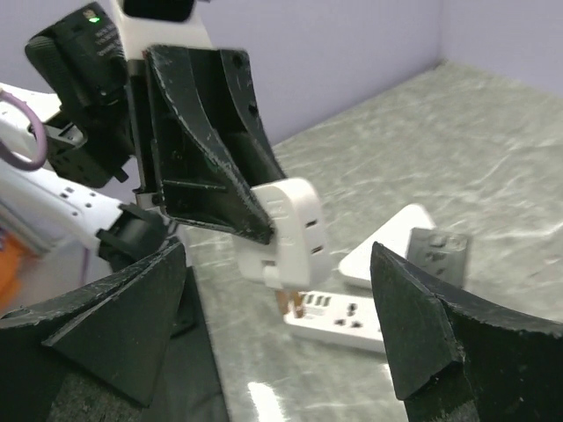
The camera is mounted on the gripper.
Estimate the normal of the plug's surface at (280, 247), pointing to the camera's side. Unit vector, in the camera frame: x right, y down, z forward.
[-0.73, 0.22, -0.64]

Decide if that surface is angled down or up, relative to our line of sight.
Down

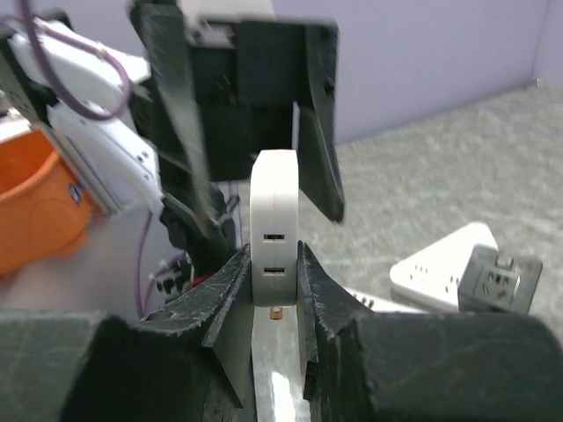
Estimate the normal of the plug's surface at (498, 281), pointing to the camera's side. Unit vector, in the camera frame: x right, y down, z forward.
[-0.41, -0.57, -0.72]

